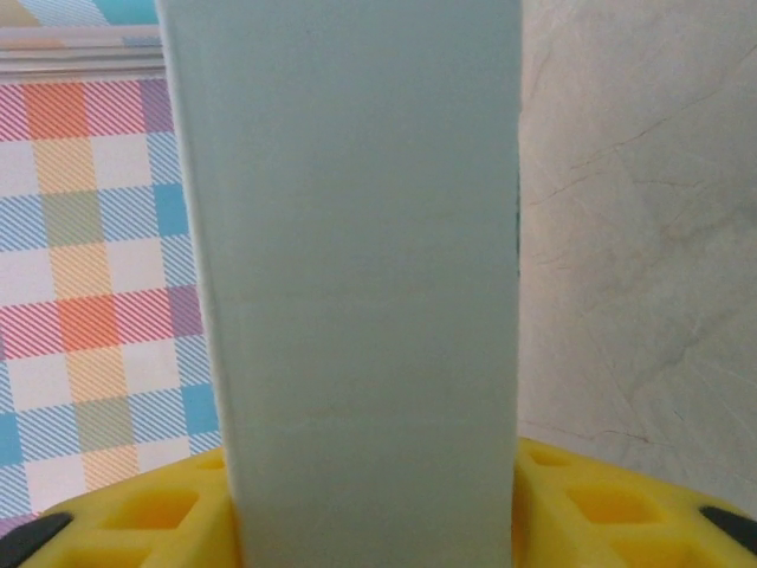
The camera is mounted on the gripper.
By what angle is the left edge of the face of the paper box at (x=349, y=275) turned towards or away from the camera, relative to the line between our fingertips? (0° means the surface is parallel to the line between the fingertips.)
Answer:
Towards by 1 degree.
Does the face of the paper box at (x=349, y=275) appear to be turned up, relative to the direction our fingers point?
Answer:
Yes.
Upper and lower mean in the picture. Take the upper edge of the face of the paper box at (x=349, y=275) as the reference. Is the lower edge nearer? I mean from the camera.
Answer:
No.
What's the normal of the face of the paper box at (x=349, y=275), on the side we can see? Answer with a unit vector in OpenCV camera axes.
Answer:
(0.02, 0.22, -0.98)
